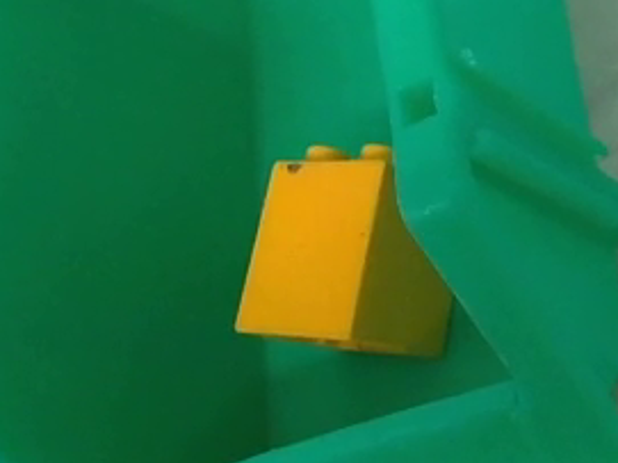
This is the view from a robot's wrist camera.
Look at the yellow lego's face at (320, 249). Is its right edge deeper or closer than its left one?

closer

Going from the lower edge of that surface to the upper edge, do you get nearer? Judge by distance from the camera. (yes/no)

no

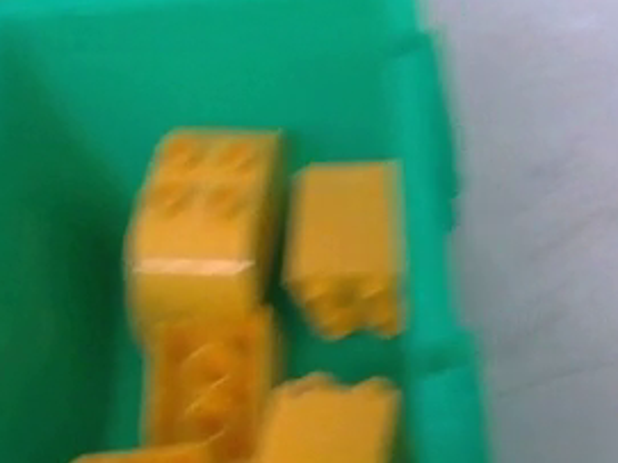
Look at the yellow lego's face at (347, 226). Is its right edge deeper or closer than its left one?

closer

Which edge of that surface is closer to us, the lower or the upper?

lower

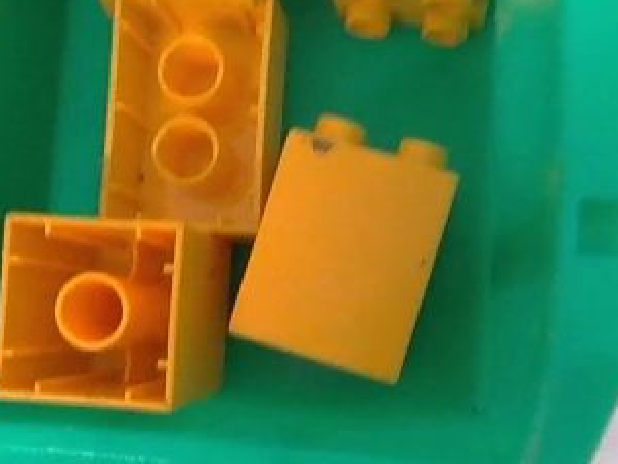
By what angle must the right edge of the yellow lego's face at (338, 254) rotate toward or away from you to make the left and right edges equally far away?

turn it 6° away from me

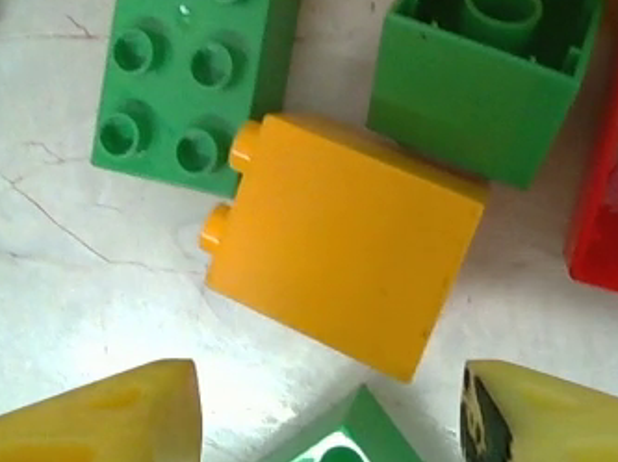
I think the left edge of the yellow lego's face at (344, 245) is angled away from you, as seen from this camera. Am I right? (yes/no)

yes

